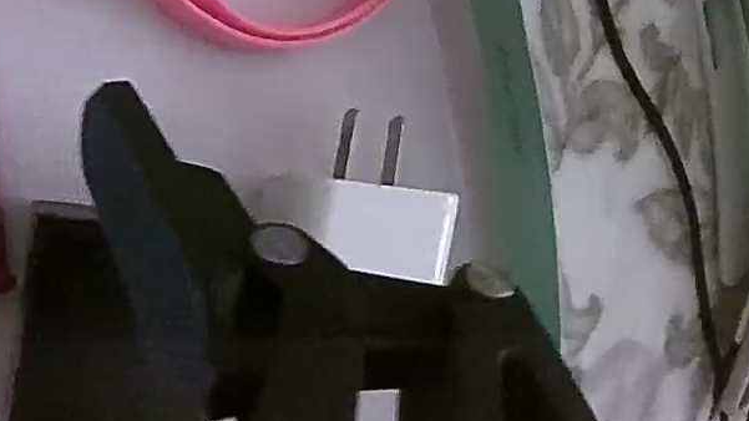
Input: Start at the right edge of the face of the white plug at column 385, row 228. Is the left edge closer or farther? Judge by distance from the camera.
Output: Closer
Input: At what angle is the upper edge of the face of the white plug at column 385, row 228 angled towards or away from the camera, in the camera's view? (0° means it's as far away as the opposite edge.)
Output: 6° towards
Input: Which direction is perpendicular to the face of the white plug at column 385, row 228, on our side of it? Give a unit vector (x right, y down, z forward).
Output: (0.50, 0.07, -0.86)
